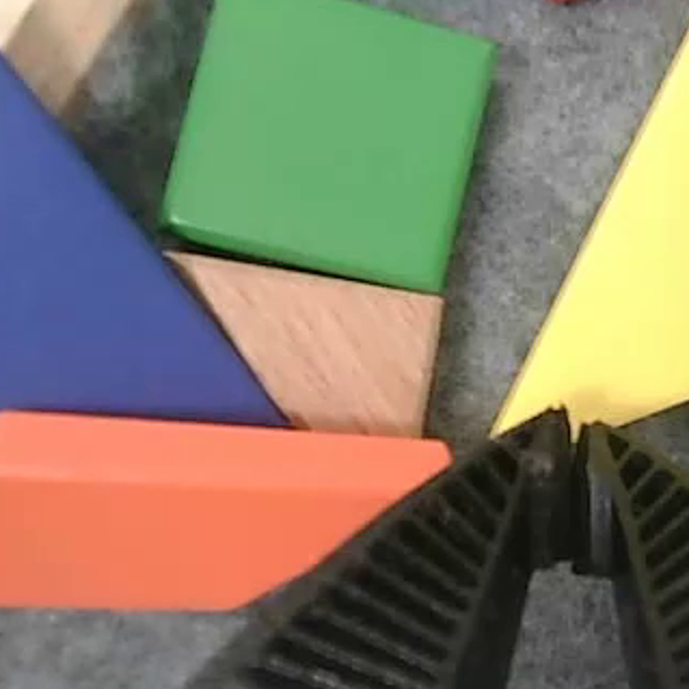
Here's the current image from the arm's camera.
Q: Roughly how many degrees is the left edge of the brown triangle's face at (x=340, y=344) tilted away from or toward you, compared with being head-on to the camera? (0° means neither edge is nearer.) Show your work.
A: Normal (right, down, forward): (-0.03, 0.04, -1.00)
Result: Away from me by 2°
